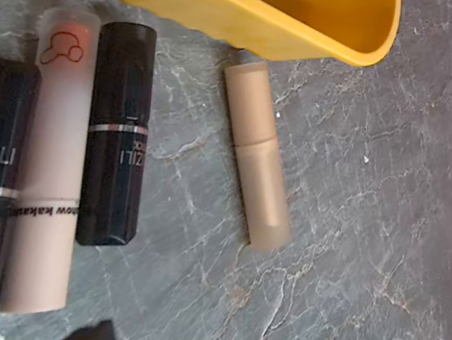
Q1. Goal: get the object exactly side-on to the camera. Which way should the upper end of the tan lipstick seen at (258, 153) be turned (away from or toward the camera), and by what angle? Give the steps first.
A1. Ends: upper (244, 60); lower (272, 250)
Axis, lower to upper (right, down, forward): (-0.17, -0.98, -0.11)
Result: turn it 6 degrees away from the camera

